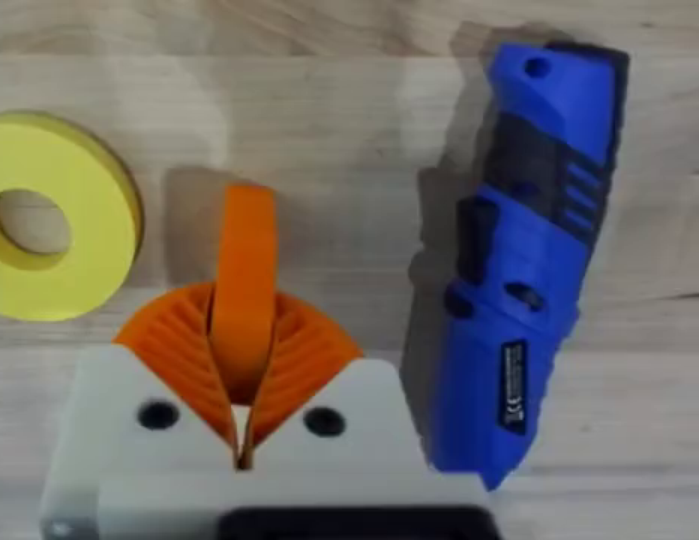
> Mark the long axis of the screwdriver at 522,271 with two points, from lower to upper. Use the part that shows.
472,483 and 574,44
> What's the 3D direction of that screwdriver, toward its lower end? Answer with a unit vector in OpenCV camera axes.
x=-0.08, y=0.90, z=0.43
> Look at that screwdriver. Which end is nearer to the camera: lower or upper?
upper
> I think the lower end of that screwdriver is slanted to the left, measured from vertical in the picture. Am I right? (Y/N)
Y
